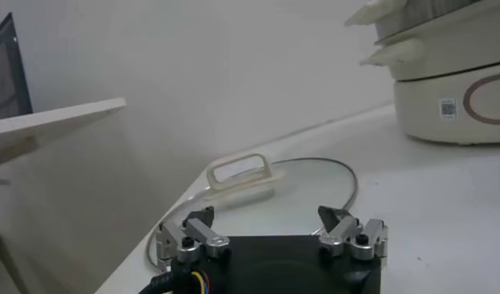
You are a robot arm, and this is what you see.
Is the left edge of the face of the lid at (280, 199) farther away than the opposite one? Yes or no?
Yes.
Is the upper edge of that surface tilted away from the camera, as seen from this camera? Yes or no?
Yes.
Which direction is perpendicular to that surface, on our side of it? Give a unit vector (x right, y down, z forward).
[-0.33, -0.92, -0.19]
